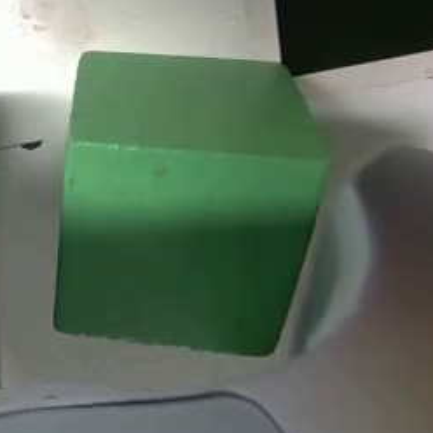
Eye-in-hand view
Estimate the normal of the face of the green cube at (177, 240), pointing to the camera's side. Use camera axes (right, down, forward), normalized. x=0.09, y=0.50, z=-0.86
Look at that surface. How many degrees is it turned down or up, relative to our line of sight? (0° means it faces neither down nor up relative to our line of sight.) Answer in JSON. {"direction": "down", "degrees": 32}
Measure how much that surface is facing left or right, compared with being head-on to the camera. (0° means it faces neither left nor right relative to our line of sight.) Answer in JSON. {"direction": "right", "degrees": 3}
